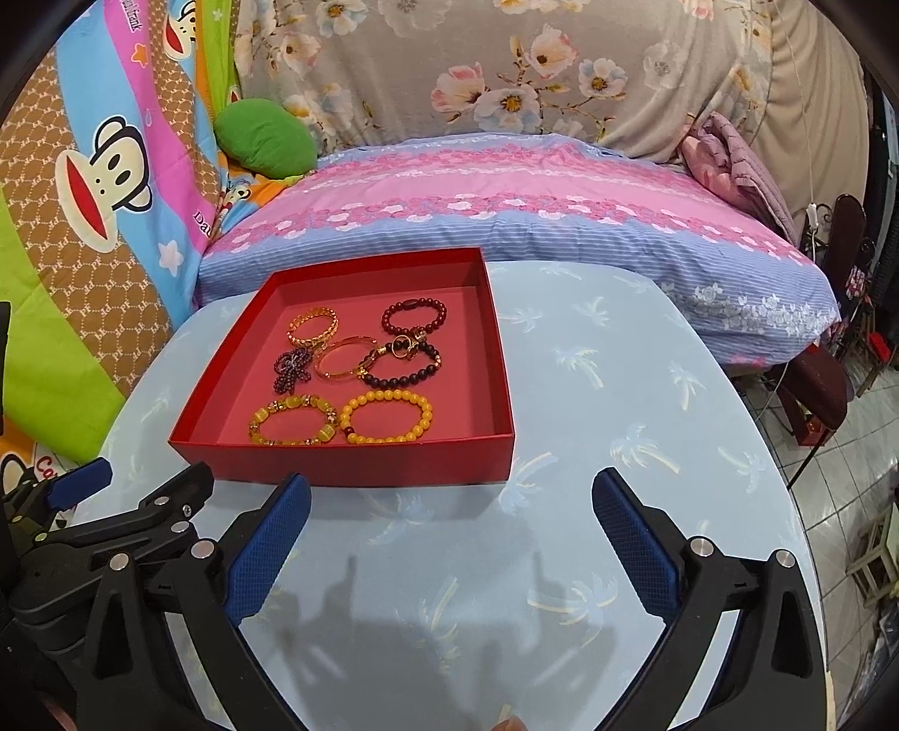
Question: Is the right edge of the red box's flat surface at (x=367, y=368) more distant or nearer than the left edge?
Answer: nearer

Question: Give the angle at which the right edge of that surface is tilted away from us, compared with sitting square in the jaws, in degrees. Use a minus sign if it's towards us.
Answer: -4

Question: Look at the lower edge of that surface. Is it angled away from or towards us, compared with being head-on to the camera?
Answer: towards

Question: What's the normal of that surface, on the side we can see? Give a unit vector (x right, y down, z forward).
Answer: (-0.07, -0.73, -0.68)

